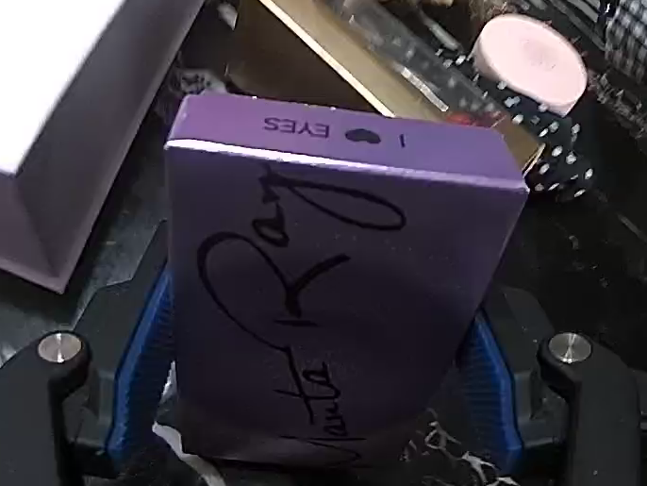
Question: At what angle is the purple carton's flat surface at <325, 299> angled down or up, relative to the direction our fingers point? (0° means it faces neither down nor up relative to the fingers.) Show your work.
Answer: Normal (right, down, forward): (-0.02, 0.68, -0.73)
Fingers: (-0.04, -0.51, 0.86)
Result: 12° down

